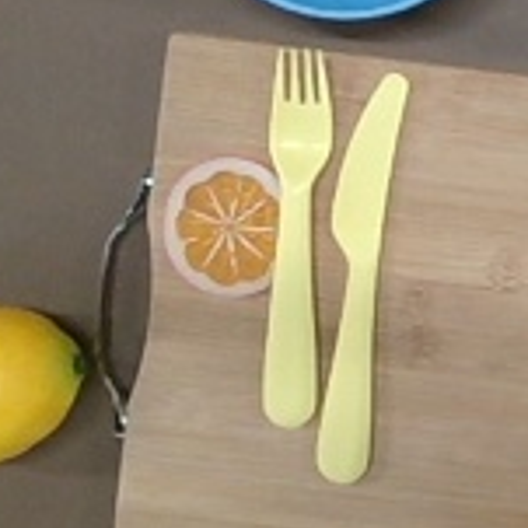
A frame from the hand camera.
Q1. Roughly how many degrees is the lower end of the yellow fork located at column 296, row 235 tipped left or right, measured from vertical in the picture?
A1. left by 2 degrees

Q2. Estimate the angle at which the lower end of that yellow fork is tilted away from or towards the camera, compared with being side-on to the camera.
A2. away by 9 degrees

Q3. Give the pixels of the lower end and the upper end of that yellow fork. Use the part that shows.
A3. column 289, row 425 and column 303, row 50

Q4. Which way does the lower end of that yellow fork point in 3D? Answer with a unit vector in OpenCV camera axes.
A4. x=-0.02, y=0.98, z=0.18

